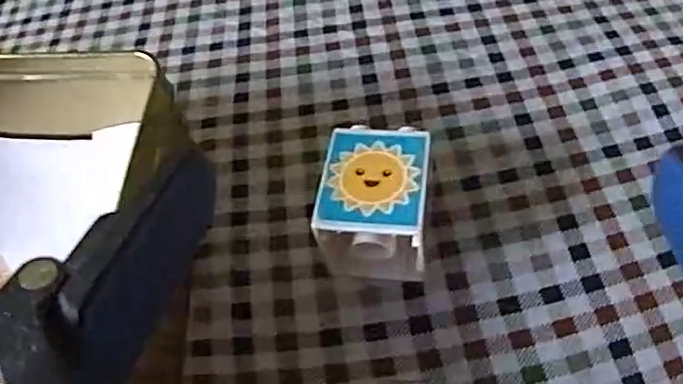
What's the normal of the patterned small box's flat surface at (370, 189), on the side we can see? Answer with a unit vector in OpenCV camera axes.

(-0.15, -0.57, -0.81)

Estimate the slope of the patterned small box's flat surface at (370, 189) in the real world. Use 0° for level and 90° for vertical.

1°.

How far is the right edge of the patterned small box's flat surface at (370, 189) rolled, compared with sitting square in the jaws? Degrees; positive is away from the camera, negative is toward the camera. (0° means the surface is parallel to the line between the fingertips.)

-3

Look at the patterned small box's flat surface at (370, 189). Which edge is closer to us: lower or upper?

Lower.

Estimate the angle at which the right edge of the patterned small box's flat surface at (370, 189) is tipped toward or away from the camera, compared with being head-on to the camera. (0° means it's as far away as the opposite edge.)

8° toward.

